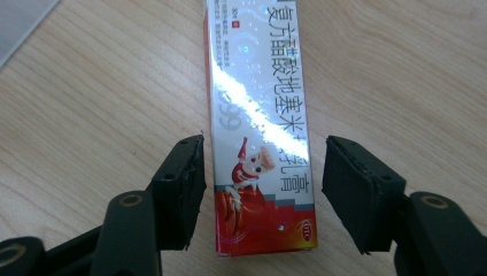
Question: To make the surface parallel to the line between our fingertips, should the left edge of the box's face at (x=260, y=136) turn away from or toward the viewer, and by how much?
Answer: Turn it away from the viewer by 2°

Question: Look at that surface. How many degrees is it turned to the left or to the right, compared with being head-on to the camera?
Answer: To the right by 6°

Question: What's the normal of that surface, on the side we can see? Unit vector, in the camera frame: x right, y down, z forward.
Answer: [0.04, -0.13, -0.99]

